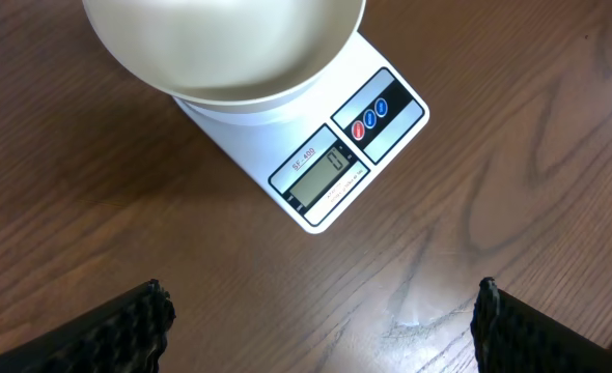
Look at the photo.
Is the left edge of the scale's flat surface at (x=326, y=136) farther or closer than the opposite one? Closer
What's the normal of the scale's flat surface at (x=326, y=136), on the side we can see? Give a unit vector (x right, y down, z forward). [0.12, -0.06, -0.99]
